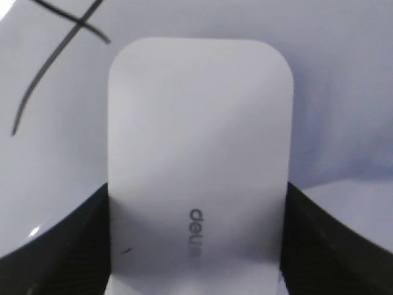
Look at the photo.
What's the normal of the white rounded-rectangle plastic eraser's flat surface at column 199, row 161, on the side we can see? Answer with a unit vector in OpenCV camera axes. [0.00, 0.16, -0.99]
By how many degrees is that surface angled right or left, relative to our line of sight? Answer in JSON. {"direction": "right", "degrees": 1}
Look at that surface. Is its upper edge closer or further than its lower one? Closer
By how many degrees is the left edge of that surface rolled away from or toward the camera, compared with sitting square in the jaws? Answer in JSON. {"direction": "away", "degrees": 1}
